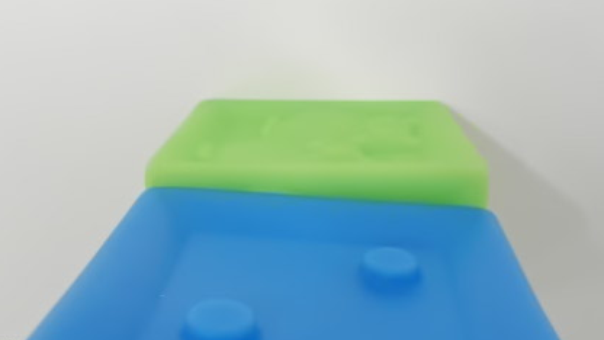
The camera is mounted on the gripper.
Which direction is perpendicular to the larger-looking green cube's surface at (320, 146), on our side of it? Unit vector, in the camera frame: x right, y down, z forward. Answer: x=-0.01, y=-0.95, z=-0.32
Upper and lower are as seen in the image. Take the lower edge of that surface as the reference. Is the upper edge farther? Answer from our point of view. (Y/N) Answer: Y
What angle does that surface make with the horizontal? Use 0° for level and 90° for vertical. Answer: 87°
